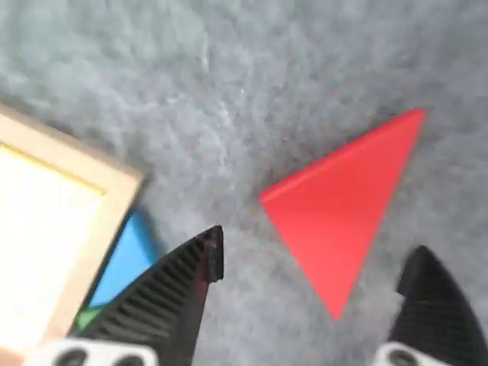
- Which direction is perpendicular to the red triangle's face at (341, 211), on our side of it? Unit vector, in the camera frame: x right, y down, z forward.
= (0.04, 0.34, -0.94)
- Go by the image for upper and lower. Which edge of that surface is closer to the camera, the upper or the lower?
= Upper.
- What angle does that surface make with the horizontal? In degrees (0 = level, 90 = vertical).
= 2 deg.
